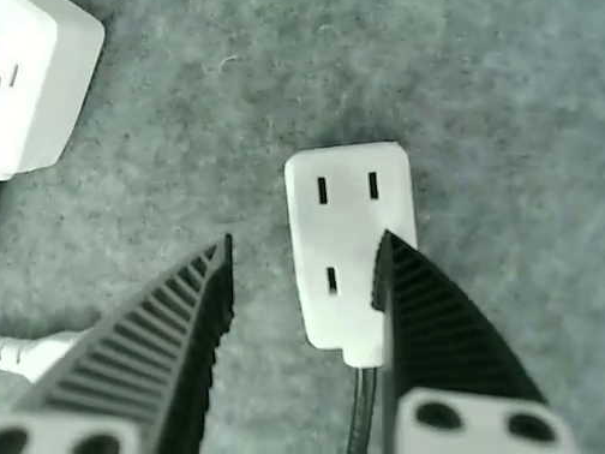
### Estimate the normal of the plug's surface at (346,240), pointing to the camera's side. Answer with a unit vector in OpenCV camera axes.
x=-0.23, y=0.16, z=-0.96

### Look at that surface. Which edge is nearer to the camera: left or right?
The right edge.

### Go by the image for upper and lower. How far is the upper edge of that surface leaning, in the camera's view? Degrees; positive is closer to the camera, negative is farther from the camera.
11

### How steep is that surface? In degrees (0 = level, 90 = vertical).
1 degree.

